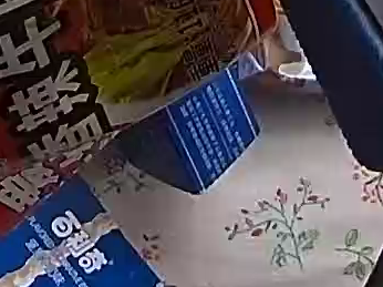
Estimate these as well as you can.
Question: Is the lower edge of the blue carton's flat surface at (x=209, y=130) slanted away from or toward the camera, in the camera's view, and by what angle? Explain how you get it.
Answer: Normal (right, down, forward): (0.66, 0.05, -0.75)
Result: 2 degrees away

